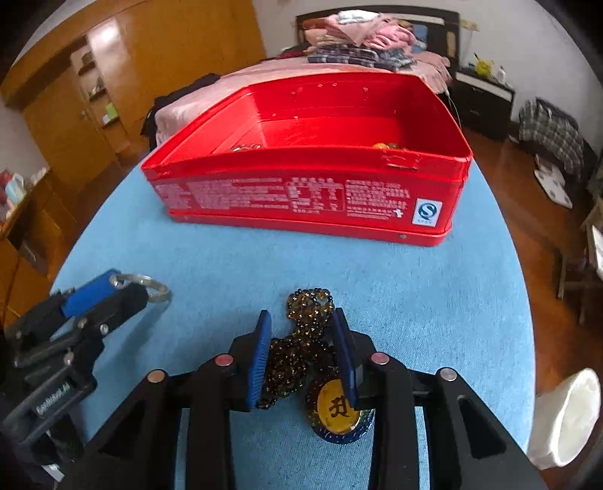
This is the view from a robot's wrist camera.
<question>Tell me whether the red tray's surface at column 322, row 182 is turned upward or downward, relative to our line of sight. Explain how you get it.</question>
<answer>Normal (right, down, forward): x=-0.27, y=0.77, z=-0.58
Result: Down.</answer>
